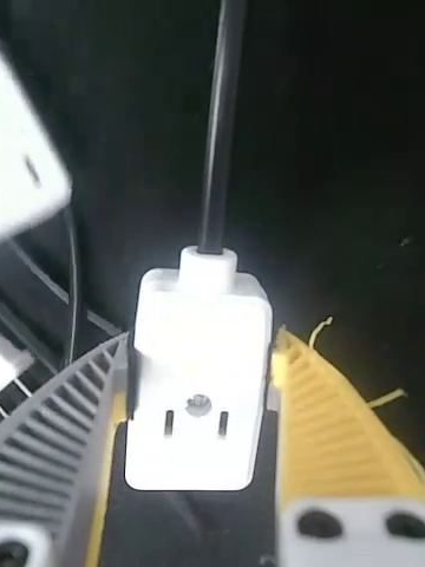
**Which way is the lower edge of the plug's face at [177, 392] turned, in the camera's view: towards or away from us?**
Away from us.

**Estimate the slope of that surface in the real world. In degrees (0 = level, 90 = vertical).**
7 degrees.

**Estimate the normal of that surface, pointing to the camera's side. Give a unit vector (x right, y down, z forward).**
(0.05, 0.28, -0.96)

